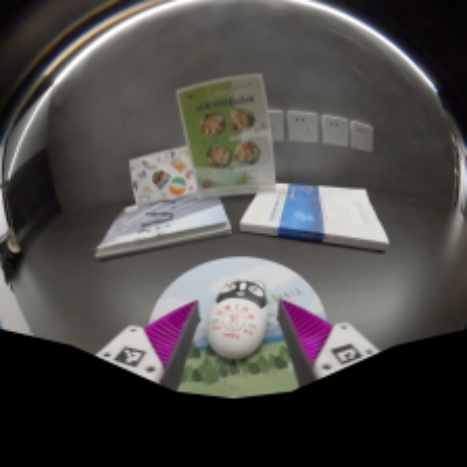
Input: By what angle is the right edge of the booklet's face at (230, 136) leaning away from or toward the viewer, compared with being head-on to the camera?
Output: 8° toward the viewer
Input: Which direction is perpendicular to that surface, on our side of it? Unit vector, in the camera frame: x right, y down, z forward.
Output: [-0.12, 0.57, -0.81]
